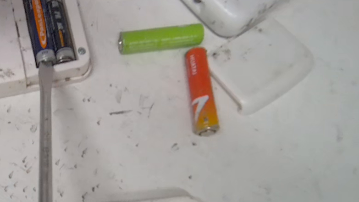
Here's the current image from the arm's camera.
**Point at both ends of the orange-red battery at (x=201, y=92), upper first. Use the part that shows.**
(x=195, y=47) and (x=206, y=135)

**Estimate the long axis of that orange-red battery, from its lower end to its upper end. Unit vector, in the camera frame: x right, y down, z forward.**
x=-0.13, y=-0.90, z=0.43

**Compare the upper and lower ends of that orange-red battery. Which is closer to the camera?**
Lower

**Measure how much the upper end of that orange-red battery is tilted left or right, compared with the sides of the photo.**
7 degrees left

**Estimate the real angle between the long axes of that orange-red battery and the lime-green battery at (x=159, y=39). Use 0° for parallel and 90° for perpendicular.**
83 degrees

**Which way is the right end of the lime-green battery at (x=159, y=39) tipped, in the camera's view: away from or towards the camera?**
Away

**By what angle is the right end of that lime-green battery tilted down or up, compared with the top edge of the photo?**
6 degrees up

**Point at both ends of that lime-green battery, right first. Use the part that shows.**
(x=203, y=34) and (x=118, y=44)

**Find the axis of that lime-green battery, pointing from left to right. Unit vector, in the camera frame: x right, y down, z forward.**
x=0.91, y=-0.06, z=0.41

